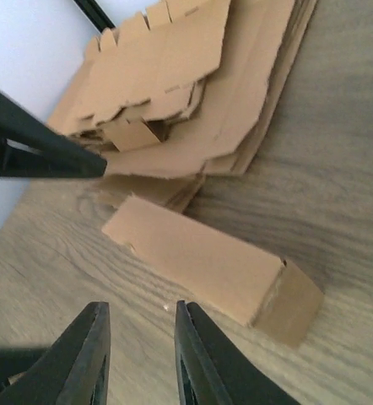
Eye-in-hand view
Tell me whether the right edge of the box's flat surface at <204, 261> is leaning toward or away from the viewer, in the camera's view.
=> Toward
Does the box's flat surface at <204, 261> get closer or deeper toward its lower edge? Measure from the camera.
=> Closer
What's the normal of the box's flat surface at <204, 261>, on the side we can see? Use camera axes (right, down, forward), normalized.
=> x=-0.47, y=-0.52, z=-0.72
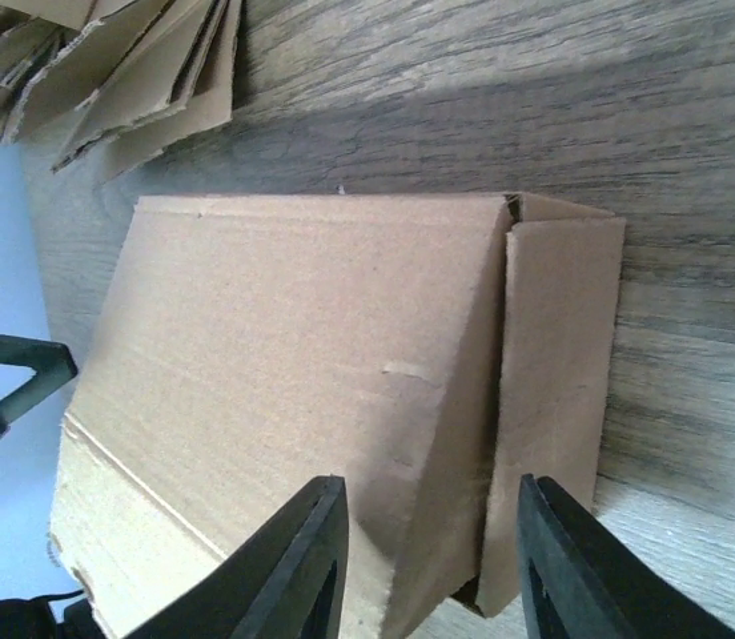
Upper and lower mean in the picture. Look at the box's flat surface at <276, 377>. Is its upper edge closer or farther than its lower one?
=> Farther
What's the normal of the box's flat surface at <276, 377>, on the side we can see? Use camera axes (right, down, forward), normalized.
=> x=-0.70, y=-0.21, z=-0.68
